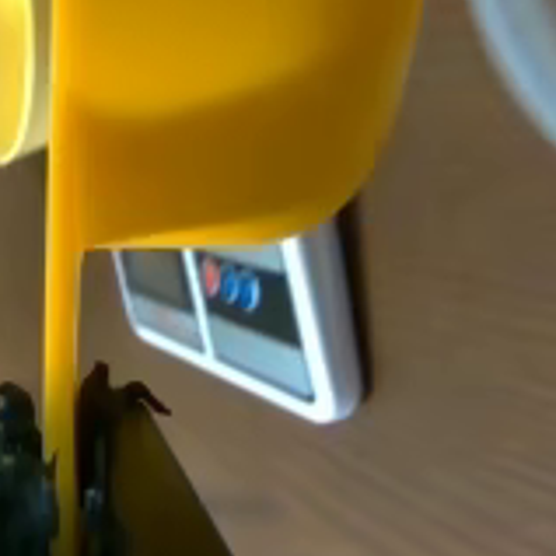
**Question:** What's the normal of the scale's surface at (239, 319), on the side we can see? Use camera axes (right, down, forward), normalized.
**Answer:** (-0.85, 0.28, -0.44)

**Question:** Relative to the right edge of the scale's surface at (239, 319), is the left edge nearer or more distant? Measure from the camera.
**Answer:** More distant

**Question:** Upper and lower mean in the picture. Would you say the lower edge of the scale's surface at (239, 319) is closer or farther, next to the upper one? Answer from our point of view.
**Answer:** Farther

